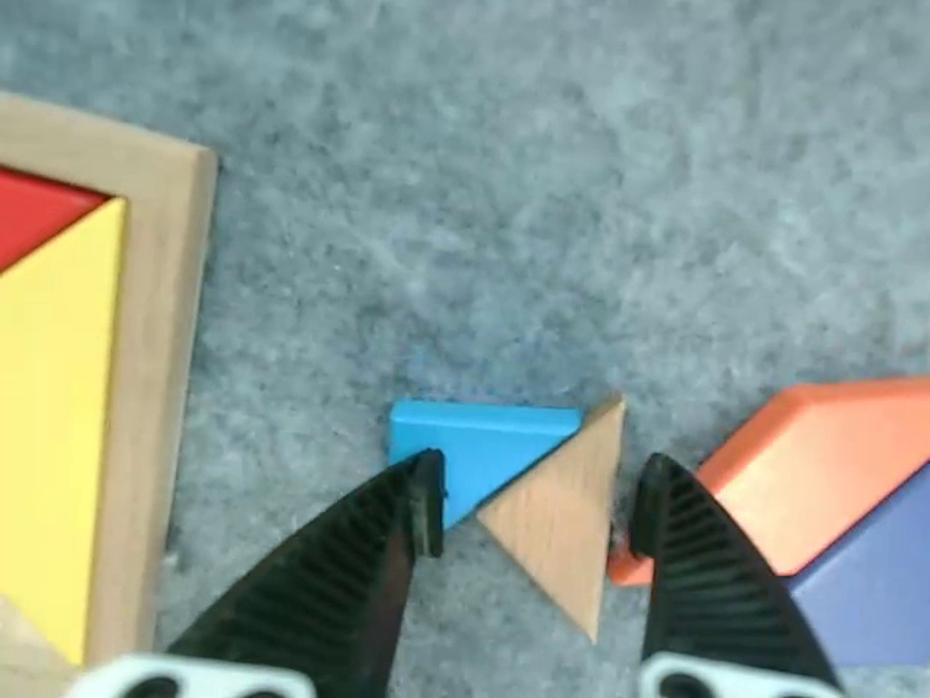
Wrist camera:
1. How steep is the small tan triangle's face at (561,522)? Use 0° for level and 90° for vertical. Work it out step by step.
Normal (right, down, forward): (-0.06, 0.27, -0.96)
Up: (-0.05, 0.31, -0.95)
Result: 3 degrees
